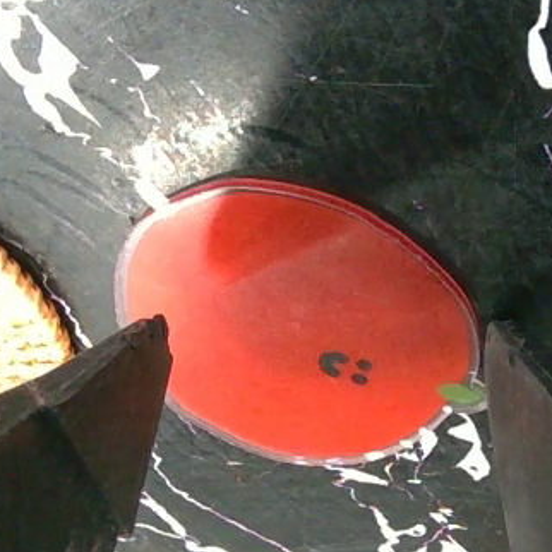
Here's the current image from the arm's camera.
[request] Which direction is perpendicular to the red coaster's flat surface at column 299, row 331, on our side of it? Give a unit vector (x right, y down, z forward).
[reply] x=-0.31, y=0.65, z=-0.70
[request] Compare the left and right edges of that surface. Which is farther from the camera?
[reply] the left edge
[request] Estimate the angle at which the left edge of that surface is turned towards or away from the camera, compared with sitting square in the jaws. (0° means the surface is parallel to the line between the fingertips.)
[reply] away from the camera by 14°
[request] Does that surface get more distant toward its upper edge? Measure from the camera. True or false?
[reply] false
